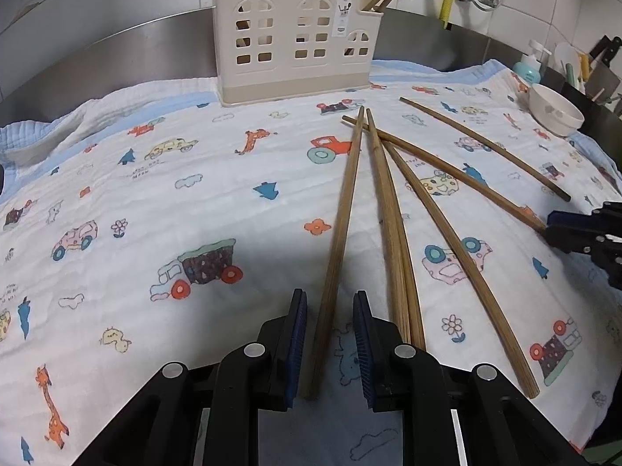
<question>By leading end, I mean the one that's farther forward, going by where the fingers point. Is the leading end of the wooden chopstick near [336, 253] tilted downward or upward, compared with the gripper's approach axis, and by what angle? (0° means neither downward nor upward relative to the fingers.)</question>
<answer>up by 35 degrees</answer>
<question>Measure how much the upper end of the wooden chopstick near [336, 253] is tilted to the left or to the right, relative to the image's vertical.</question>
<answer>right by 10 degrees</answer>
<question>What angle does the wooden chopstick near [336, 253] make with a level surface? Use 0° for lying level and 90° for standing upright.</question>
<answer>0 degrees</answer>
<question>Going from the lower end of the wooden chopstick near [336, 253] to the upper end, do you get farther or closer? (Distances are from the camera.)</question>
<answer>farther</answer>
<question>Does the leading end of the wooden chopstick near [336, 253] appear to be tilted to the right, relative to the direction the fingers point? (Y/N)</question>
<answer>Y</answer>
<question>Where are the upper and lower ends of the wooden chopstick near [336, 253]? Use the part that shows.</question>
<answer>[361, 106] and [310, 399]</answer>
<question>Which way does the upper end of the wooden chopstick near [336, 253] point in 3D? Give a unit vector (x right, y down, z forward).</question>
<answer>(0.20, -0.76, 0.62)</answer>
